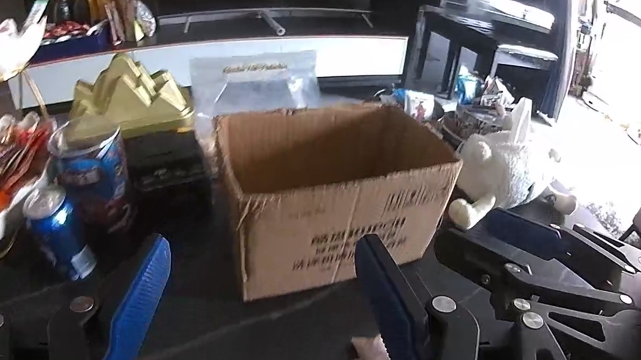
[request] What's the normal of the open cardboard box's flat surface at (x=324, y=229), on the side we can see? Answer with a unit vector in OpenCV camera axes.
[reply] x=0.35, y=0.60, z=-0.72
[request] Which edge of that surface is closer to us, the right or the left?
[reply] Left.
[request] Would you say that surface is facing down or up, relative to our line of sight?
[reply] Down.
